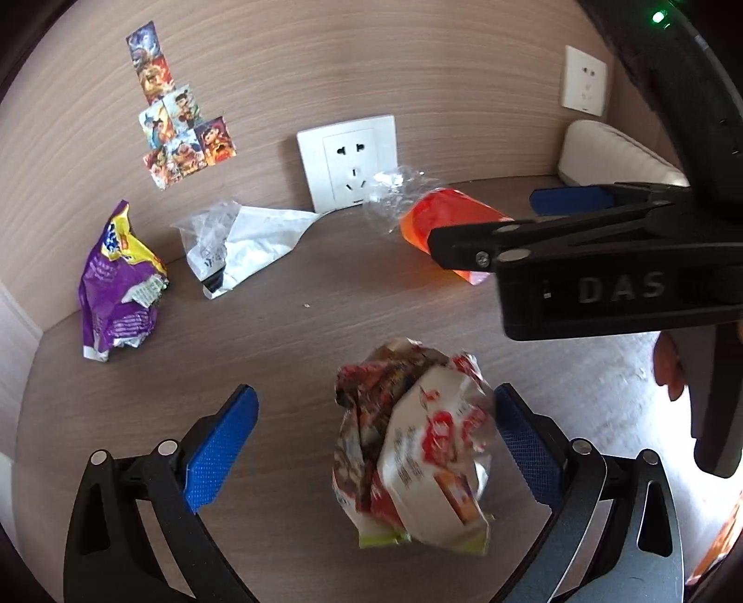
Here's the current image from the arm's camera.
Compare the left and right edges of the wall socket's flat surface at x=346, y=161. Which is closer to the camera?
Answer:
the left edge
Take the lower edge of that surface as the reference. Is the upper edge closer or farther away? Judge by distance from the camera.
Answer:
closer
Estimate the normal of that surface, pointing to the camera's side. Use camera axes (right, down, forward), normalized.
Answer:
[0.29, 0.70, -0.65]
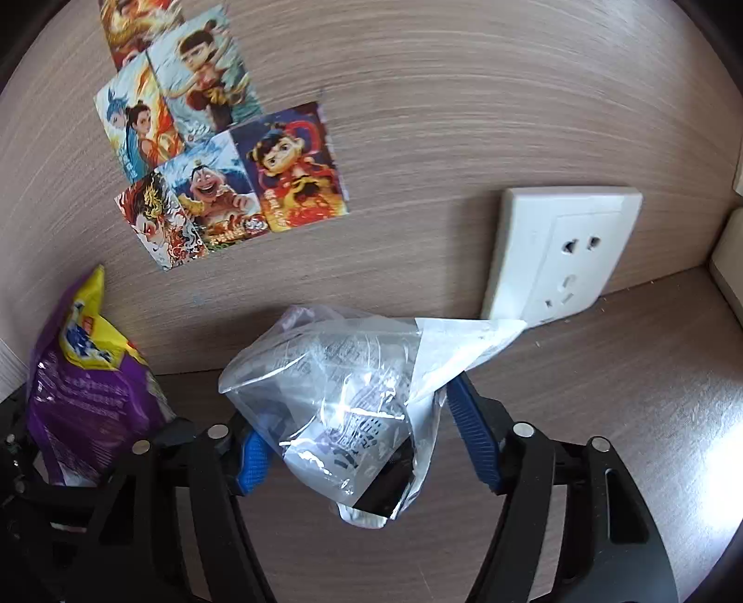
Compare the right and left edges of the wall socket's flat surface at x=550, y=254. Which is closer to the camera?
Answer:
the left edge
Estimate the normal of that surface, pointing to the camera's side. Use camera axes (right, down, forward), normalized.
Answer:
[0.14, 0.72, -0.68]
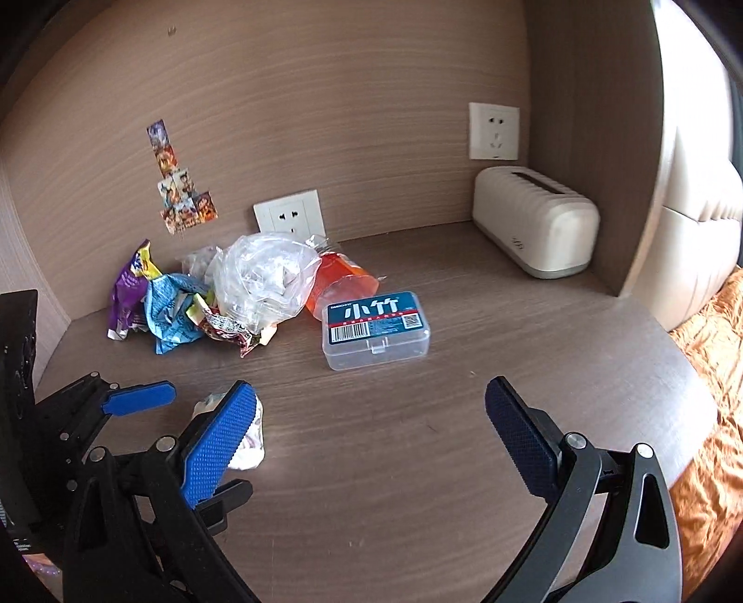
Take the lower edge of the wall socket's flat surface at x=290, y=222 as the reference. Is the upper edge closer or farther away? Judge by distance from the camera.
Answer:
closer
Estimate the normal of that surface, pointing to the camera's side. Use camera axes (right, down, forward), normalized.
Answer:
[0.23, 0.59, -0.77]
